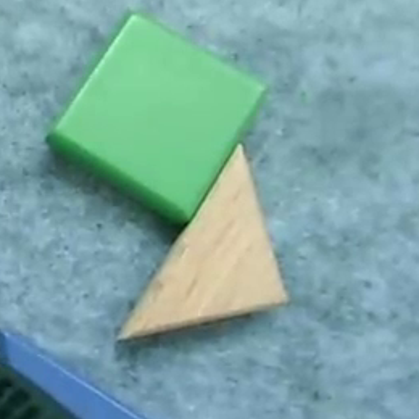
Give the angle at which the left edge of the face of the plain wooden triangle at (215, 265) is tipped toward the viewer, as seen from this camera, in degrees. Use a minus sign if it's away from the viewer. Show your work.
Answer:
Normal (right, down, forward): x=0.25, y=-0.19, z=-0.95
Result: 15
